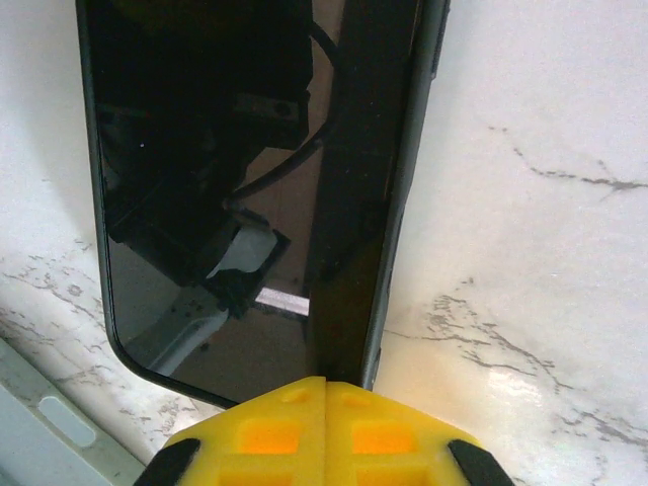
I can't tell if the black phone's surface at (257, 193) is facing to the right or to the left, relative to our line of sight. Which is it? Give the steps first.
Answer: Normal (right, down, forward): (-0.31, 0.29, -0.91)
Result: Left
